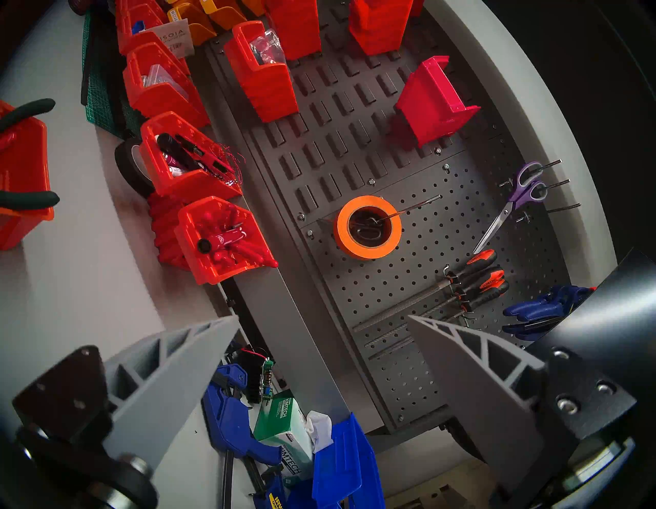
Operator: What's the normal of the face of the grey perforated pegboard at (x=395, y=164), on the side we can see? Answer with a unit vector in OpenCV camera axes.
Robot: x=0.00, y=0.01, z=-1.00
